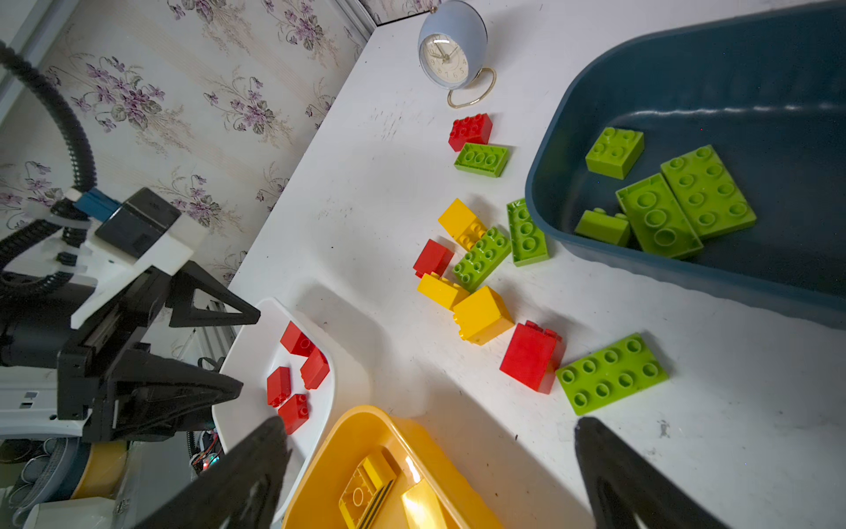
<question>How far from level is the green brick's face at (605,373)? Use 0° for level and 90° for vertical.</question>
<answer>1 deg</answer>
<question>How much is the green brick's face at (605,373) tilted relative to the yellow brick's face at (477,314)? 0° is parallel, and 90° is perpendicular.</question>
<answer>2 deg</answer>
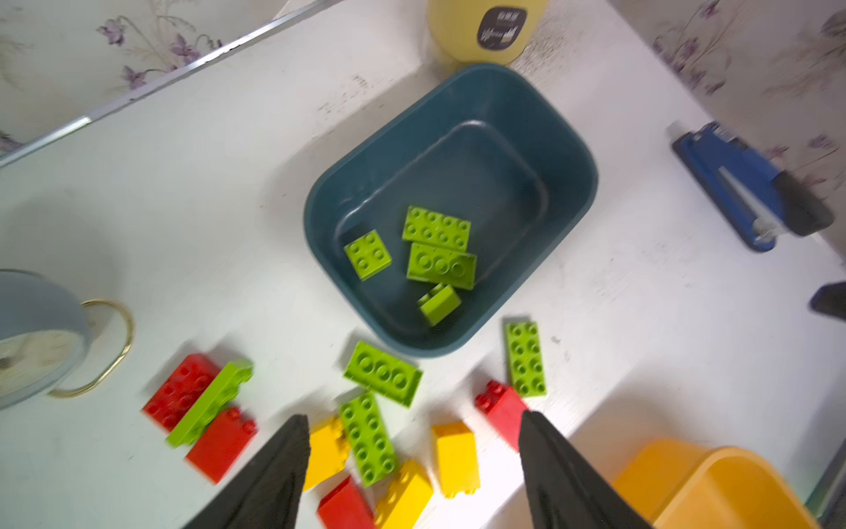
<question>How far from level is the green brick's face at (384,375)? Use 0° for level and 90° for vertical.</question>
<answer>3 deg</answer>
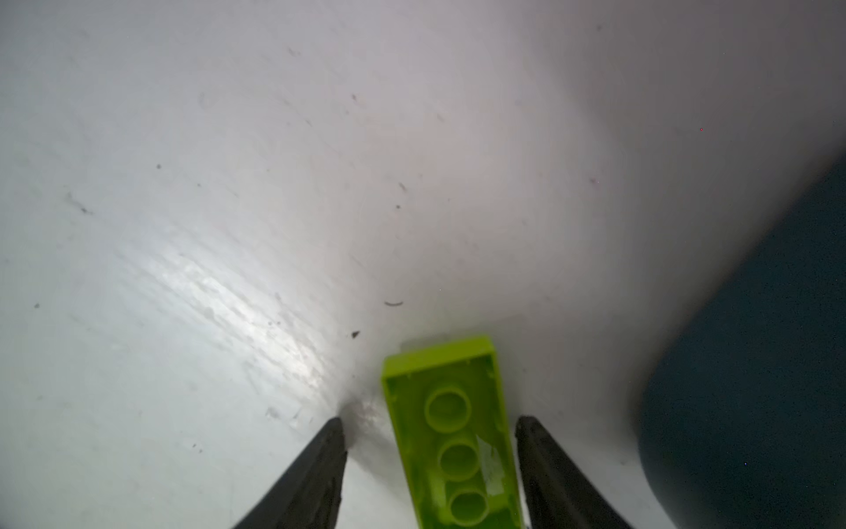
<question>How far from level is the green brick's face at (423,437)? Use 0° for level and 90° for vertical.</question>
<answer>2 deg</answer>
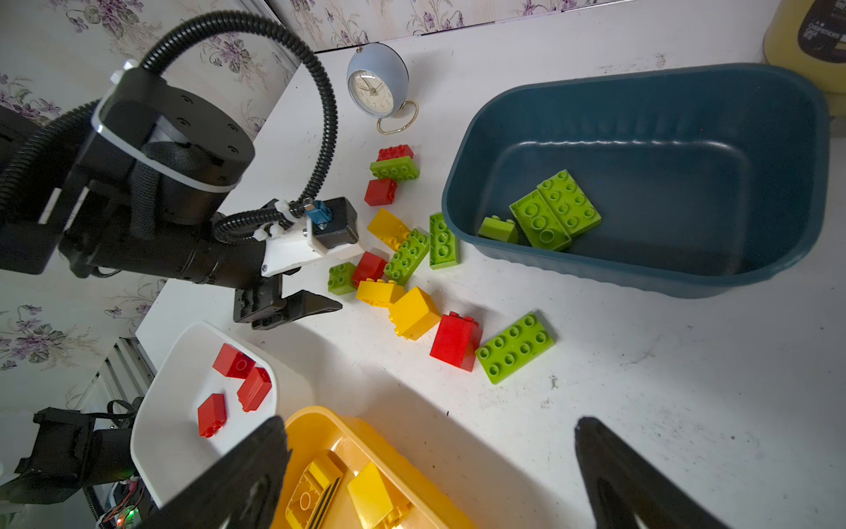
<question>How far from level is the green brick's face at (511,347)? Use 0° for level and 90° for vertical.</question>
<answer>0 deg</answer>
